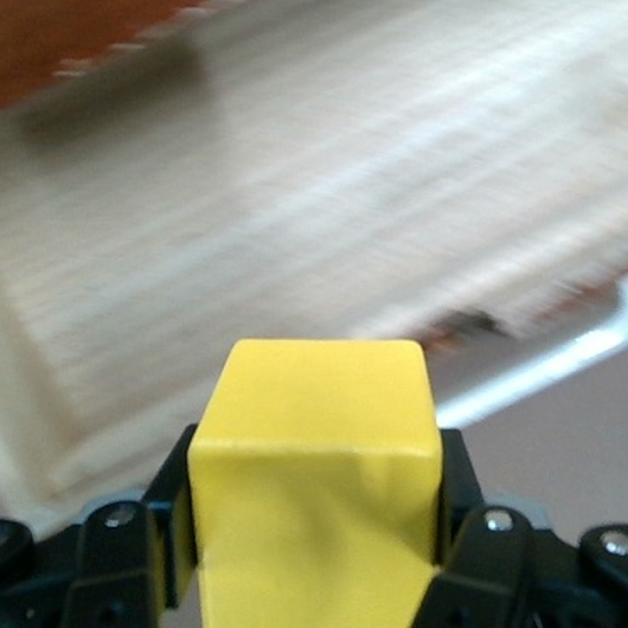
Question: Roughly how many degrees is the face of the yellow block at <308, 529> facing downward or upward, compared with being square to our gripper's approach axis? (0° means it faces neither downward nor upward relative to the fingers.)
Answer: Downward by 6 deg

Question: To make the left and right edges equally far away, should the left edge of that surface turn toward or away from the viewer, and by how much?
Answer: Turn it toward the viewer by 4 deg

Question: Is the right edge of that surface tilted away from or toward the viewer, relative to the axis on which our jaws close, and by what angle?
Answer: Away from the viewer by 1 deg

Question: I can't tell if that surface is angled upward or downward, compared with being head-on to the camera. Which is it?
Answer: Downward

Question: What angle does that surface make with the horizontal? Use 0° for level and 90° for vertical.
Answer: 10 deg

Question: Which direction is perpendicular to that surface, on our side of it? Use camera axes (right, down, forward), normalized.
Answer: (-0.06, 0.34, -0.94)

